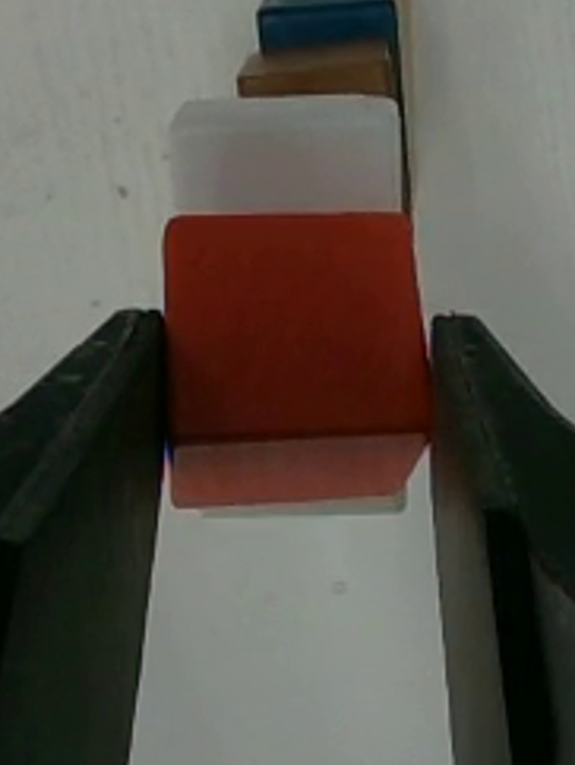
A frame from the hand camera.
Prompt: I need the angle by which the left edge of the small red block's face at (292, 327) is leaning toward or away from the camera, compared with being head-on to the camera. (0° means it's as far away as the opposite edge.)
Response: Toward the camera by 1 degree.

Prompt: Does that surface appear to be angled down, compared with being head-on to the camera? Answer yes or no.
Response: No.

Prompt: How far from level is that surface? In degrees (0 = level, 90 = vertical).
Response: 37 degrees.

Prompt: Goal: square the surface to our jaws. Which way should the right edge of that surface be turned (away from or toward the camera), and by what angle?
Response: Turn it toward the camera by 3 degrees.

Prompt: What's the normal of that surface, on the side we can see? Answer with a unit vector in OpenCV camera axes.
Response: x=0.02, y=-0.22, z=-0.97

